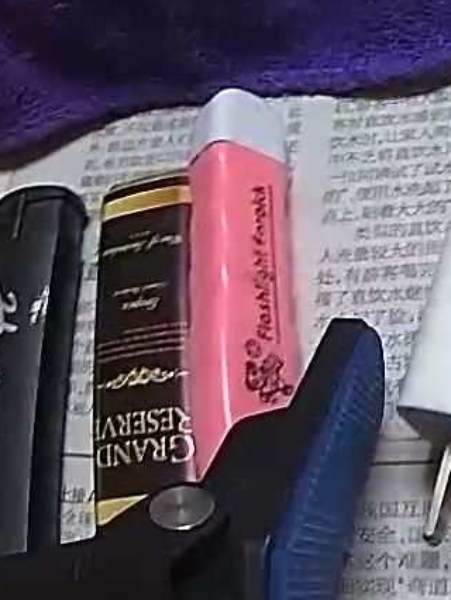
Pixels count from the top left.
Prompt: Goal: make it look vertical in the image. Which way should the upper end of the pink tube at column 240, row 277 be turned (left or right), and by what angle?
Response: 0 degrees.

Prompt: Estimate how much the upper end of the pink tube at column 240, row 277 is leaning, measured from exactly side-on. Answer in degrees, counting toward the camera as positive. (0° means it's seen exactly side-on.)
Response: -28

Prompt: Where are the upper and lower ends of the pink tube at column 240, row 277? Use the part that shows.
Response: column 246, row 91 and column 244, row 463

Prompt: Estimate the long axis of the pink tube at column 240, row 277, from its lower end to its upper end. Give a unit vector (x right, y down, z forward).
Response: [0.02, -0.91, 0.42]

